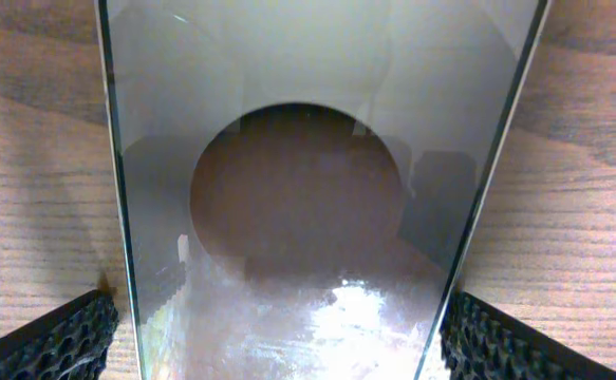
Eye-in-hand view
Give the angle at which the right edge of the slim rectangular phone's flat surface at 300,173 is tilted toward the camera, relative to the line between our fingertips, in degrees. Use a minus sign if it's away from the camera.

1

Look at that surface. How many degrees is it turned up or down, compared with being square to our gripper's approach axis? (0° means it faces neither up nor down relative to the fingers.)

3 degrees up.

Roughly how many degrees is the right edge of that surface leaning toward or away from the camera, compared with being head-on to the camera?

2 degrees away from the camera.

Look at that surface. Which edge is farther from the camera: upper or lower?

The lower edge.

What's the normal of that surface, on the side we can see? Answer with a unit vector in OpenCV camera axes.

(0.05, 0.39, -0.92)

